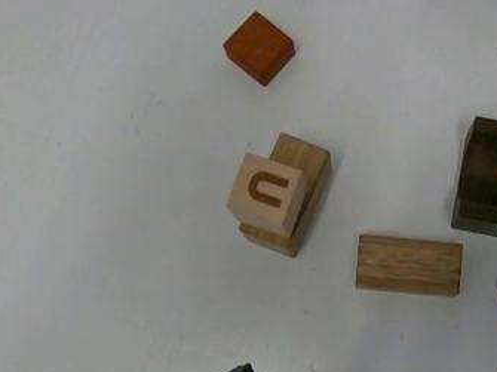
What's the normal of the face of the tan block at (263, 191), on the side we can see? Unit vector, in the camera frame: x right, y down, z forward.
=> x=-0.17, y=-0.29, z=-0.94
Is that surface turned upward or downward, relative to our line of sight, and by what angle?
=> up by 17°
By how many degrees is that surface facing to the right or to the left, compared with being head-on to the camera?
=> left by 9°
